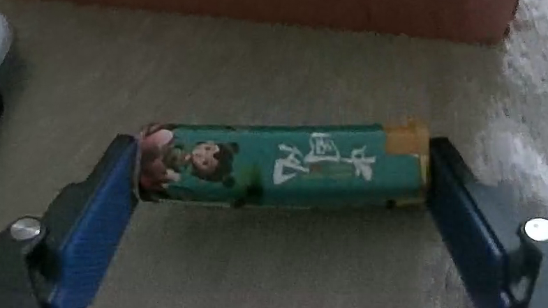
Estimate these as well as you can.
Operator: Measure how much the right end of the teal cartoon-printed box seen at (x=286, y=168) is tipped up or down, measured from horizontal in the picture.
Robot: Down by 1 degree.
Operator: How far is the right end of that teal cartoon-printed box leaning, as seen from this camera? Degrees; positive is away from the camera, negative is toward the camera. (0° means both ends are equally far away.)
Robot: -5
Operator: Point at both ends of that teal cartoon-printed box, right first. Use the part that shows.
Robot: (x=431, y=164) and (x=141, y=161)
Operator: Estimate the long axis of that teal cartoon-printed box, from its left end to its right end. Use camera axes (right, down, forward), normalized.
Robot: (0.99, 0.01, -0.10)
